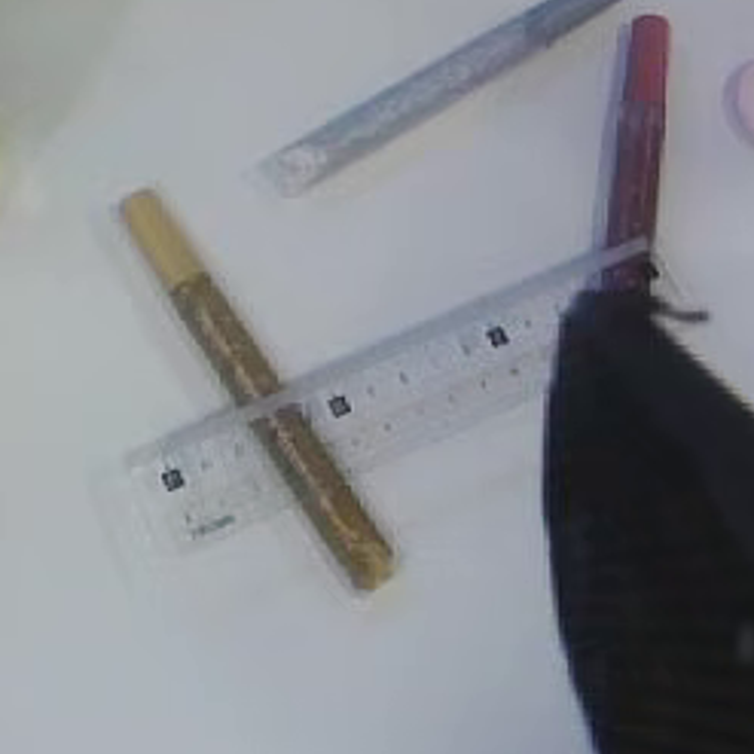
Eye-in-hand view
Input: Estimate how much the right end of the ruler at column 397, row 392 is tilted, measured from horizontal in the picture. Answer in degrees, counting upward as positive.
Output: 28
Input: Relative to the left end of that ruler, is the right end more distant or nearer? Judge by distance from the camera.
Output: More distant.
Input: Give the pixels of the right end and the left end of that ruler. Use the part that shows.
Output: column 653, row 256 and column 140, row 530
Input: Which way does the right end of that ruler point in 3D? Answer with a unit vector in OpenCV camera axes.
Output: x=0.87, y=-0.45, z=0.20
